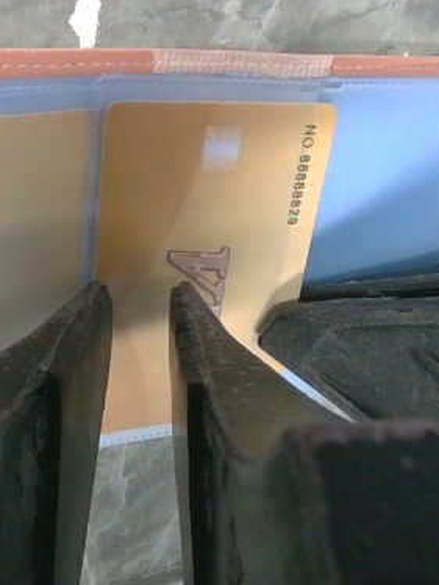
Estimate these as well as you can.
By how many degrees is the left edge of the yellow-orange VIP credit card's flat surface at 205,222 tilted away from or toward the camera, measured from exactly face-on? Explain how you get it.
Normal (right, down, forward): x=0.41, y=0.46, z=-0.79
Result: 25 deg toward
